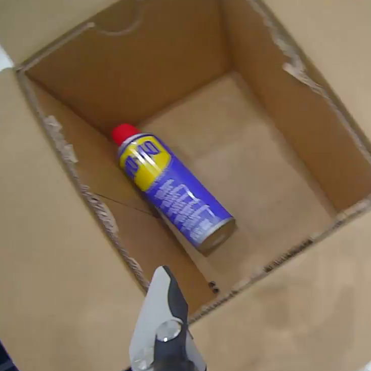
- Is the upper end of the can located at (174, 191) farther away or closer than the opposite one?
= Farther away
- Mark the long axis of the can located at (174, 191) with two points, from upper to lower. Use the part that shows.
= (119, 125) and (219, 244)
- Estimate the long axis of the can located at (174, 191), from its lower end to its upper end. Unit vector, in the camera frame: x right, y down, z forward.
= [-0.55, -0.70, 0.45]
